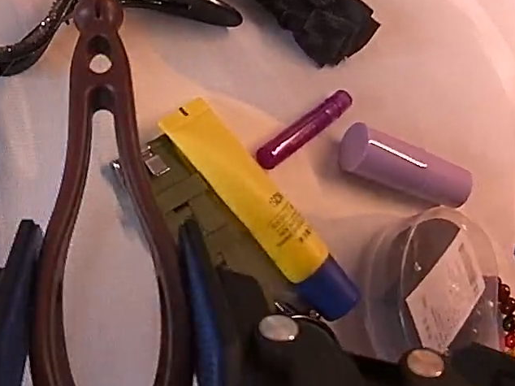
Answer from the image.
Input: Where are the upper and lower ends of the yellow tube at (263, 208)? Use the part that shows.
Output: (177, 105) and (346, 312)
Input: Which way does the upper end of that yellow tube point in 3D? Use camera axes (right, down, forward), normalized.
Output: (-0.64, -0.77, -0.03)
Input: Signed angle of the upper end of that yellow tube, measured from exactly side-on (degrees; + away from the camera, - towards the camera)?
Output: -4
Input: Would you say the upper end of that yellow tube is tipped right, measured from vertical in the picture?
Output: No
